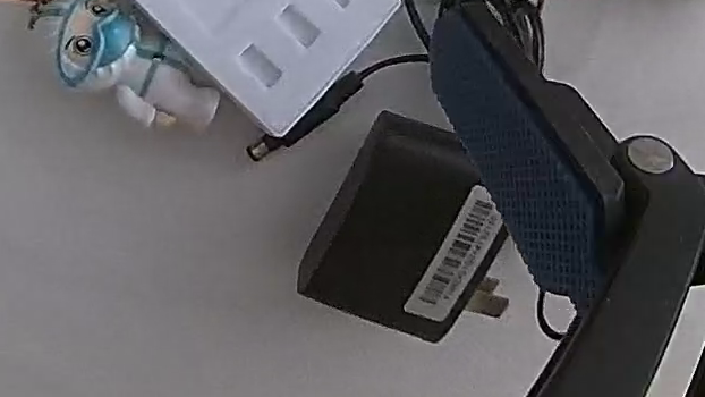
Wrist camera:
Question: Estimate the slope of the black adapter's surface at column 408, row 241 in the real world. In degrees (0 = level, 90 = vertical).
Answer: 10°

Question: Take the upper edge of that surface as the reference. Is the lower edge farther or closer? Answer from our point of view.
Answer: farther

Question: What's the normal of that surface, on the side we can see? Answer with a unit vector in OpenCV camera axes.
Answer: [0.00, 0.32, -0.95]

